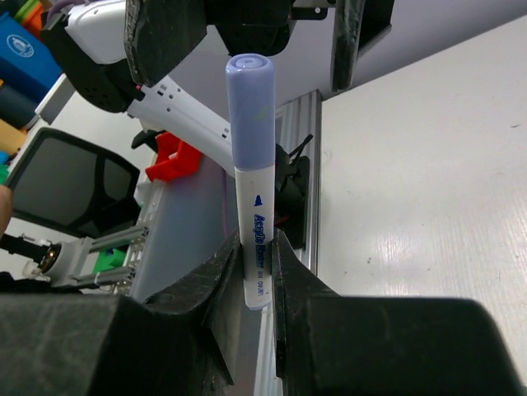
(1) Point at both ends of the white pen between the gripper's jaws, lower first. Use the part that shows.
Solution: (259, 308) and (252, 53)
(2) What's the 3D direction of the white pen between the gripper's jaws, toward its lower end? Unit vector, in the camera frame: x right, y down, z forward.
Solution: x=0.01, y=0.74, z=0.67
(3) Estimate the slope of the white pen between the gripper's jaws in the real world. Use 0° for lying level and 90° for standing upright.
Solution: 54°.
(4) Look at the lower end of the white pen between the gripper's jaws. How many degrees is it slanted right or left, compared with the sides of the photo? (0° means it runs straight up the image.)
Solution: 2° right.
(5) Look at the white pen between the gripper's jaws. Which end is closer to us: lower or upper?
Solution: The upper end.
